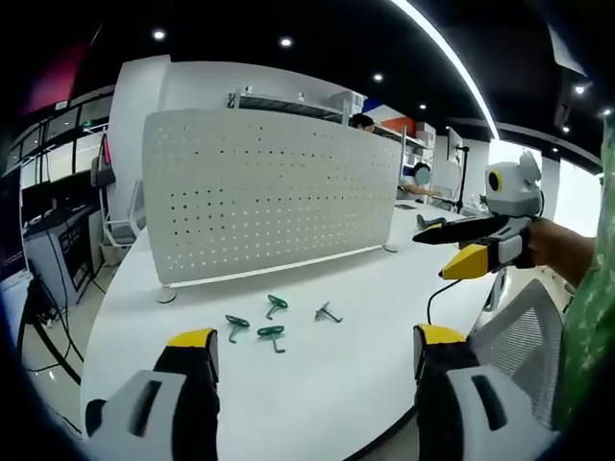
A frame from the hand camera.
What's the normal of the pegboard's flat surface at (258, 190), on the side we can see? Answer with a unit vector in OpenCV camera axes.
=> [0.49, 0.31, -0.81]
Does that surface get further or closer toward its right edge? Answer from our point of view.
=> further
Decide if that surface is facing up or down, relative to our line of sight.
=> down
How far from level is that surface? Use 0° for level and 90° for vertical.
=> 90 deg
